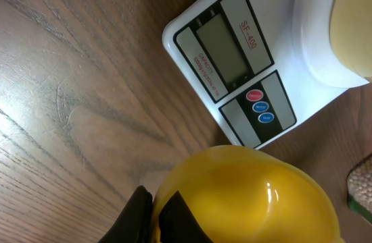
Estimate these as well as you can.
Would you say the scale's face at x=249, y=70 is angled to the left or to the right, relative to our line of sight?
right
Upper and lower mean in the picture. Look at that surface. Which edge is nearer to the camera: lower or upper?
upper
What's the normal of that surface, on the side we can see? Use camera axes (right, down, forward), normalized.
x=0.26, y=0.52, z=-0.81
